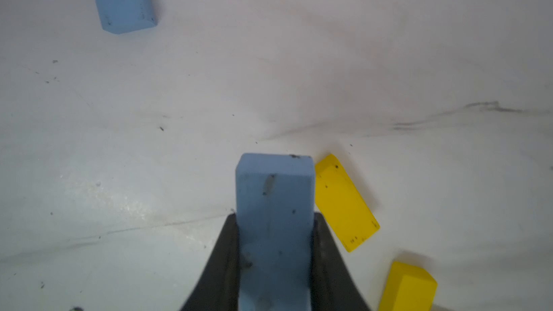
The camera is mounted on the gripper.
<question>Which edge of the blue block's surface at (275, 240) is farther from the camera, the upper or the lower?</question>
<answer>The lower edge.</answer>
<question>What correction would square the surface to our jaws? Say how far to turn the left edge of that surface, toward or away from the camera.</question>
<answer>Turn it 1° away from the camera.</answer>
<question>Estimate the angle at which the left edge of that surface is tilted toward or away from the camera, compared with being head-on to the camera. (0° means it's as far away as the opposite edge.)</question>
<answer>2° toward the camera.</answer>
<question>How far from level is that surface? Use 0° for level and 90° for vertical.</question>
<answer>6°.</answer>
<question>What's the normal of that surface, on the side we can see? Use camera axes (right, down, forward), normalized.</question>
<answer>x=0.03, y=0.29, z=-0.96</answer>
